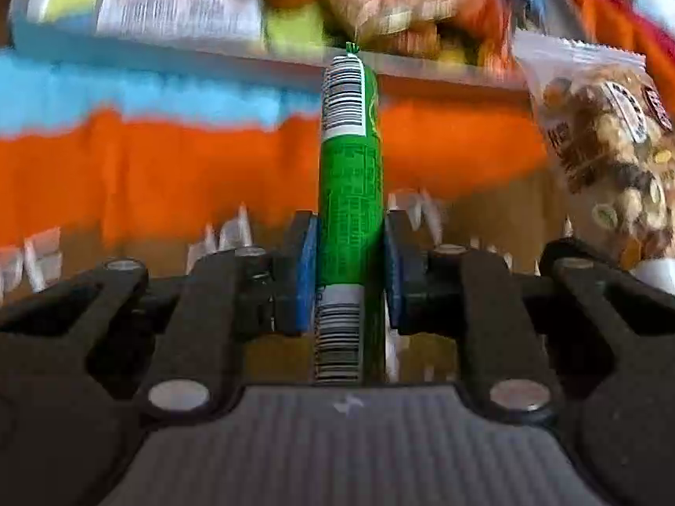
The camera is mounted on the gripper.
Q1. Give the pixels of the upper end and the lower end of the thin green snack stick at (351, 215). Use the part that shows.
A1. (351, 45) and (351, 384)

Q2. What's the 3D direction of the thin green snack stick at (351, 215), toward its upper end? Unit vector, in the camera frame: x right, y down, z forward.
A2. x=0.02, y=-0.82, z=0.57

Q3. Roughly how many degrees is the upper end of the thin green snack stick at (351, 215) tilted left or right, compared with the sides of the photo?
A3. 0 degrees

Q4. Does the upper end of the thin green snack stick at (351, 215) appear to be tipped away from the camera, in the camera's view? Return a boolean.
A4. true

